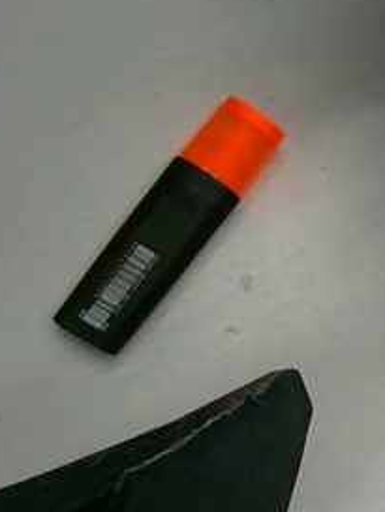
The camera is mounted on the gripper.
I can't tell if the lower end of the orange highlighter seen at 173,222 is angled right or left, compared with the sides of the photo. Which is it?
left
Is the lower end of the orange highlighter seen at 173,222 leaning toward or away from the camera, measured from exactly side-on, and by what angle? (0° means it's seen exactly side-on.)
8 degrees toward the camera
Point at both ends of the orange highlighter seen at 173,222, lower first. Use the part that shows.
79,339 and 261,113
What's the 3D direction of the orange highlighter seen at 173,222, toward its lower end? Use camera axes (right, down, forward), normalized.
x=-0.58, y=0.80, z=-0.12
